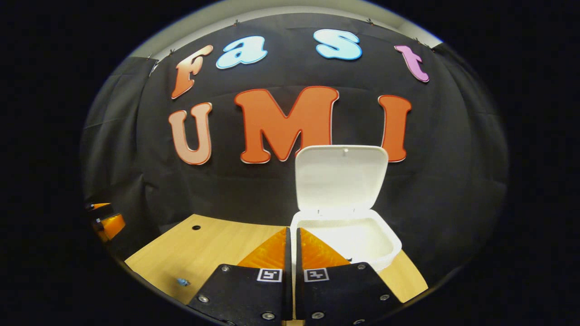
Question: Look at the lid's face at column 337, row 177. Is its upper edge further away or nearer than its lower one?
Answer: Nearer

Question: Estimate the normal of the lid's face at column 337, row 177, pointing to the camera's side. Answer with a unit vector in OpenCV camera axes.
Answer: (-0.06, 0.34, -0.94)

